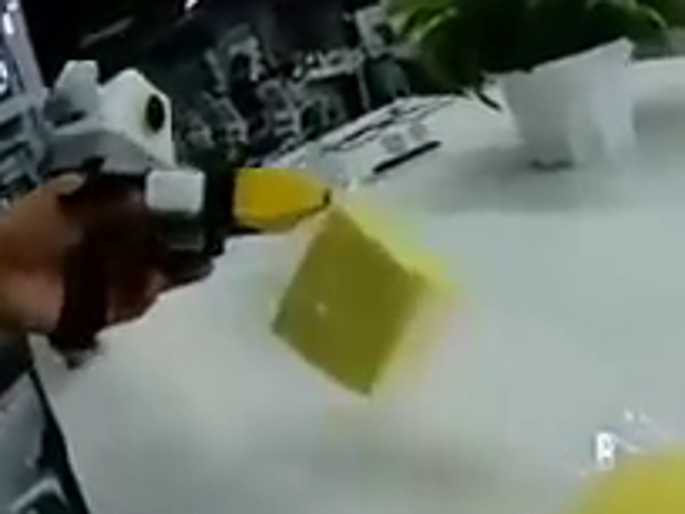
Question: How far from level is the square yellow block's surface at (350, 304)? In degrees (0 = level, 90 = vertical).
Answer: 67 deg

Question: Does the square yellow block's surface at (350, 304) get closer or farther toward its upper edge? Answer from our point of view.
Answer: closer

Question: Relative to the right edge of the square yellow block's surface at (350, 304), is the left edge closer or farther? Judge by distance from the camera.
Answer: farther

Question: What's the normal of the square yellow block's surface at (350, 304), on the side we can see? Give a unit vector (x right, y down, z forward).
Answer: [-0.53, 0.07, -0.85]

